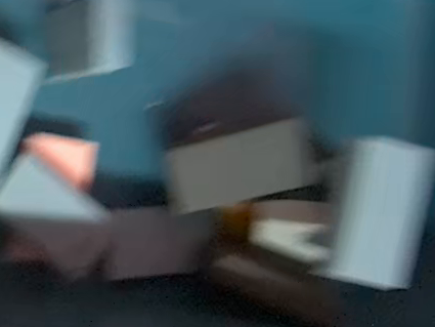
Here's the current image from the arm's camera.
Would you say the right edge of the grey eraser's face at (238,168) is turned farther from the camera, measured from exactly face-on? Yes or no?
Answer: Yes
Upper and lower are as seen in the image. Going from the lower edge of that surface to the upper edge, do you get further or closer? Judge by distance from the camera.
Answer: Closer
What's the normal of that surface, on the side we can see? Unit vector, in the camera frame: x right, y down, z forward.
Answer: [0.24, 0.21, -0.95]
